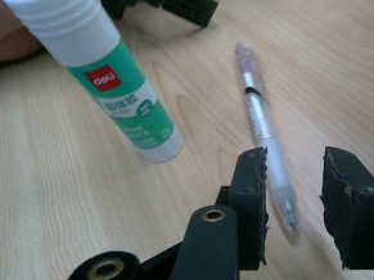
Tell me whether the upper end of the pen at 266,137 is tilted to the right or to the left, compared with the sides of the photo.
left

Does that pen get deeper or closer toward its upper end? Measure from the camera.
deeper

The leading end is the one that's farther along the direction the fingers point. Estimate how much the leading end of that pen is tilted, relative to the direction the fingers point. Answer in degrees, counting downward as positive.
-41

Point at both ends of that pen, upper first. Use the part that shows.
238,43 and 293,228

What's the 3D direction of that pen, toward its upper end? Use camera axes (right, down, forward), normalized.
[-0.09, -0.81, 0.58]

